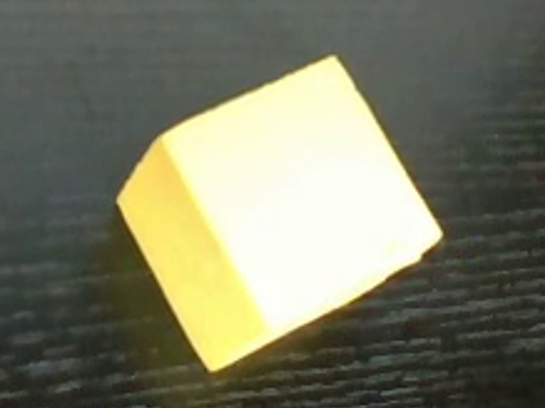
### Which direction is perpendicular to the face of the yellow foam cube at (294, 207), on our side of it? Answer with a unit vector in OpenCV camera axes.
[0.29, -0.33, -0.90]

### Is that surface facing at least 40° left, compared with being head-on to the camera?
No

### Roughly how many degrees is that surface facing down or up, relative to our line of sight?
20° up

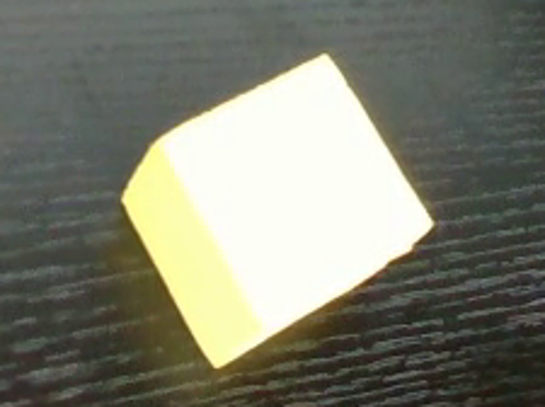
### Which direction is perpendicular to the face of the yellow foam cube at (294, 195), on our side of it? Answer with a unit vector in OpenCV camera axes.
[0.24, -0.30, -0.92]

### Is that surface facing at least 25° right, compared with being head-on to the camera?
No

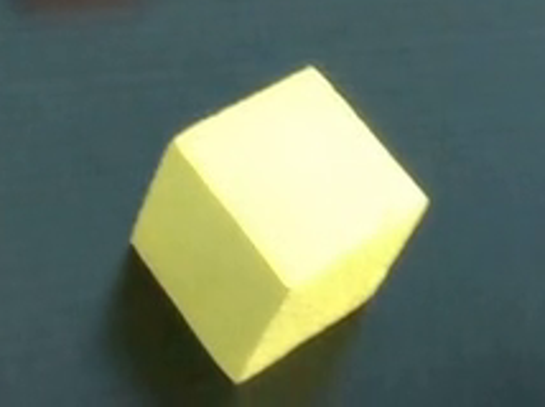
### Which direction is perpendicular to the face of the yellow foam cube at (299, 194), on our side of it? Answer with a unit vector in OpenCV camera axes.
[0.26, -0.54, -0.80]

